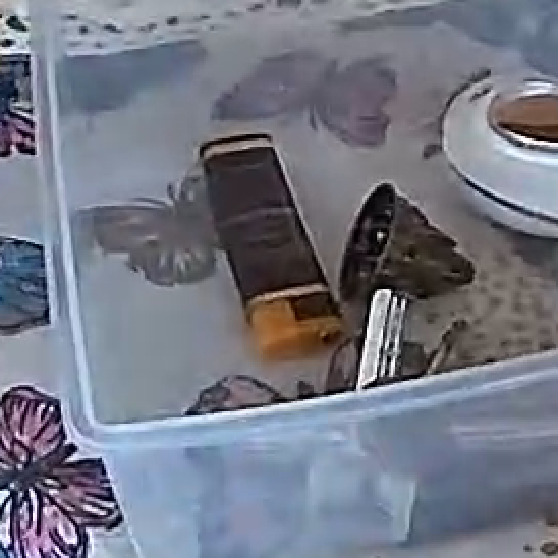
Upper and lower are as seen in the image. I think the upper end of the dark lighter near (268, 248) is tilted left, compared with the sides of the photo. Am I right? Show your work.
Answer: Ends: upper (229, 136); lower (310, 358)
Result: yes
